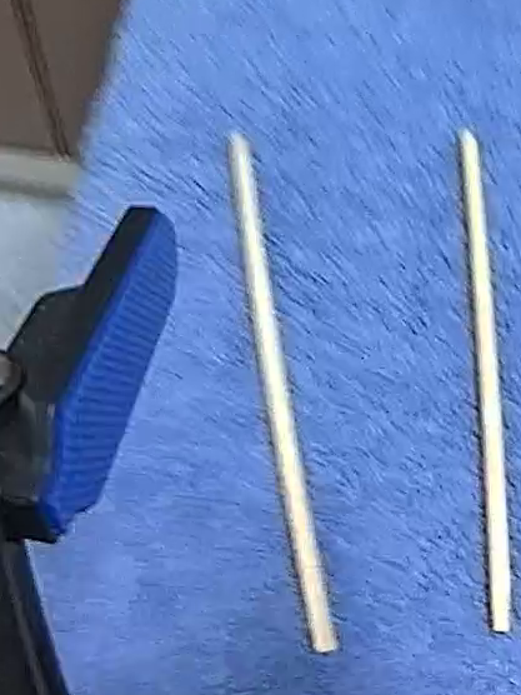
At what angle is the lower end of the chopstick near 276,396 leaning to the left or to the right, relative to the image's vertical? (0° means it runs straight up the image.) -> to the right by 10°
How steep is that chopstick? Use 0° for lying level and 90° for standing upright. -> 0°
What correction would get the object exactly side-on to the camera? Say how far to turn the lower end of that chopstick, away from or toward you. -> turn it away from me by 20°
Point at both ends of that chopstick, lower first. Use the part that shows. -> 327,653 and 236,132
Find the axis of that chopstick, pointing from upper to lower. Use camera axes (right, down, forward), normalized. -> x=0.13, y=0.92, z=-0.36
